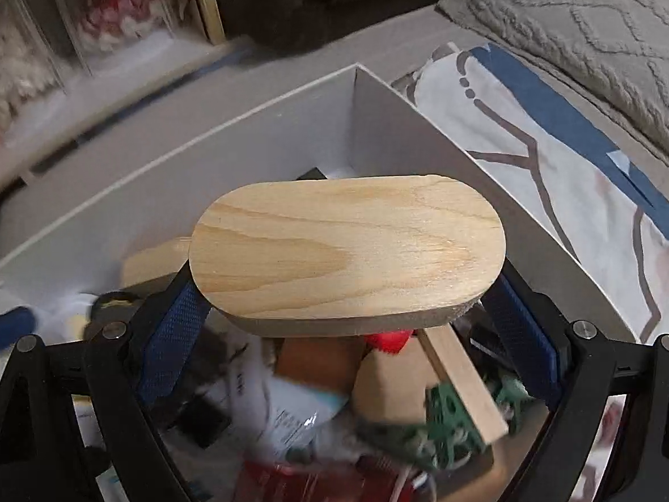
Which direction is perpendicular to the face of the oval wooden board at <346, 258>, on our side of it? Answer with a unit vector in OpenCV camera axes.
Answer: [-0.05, -0.40, -0.92]
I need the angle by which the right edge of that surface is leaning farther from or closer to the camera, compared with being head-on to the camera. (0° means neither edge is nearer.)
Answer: 1 degree closer.
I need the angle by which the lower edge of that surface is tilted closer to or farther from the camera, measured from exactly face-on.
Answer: 22 degrees closer.
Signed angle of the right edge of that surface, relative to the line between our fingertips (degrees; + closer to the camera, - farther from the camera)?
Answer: 1
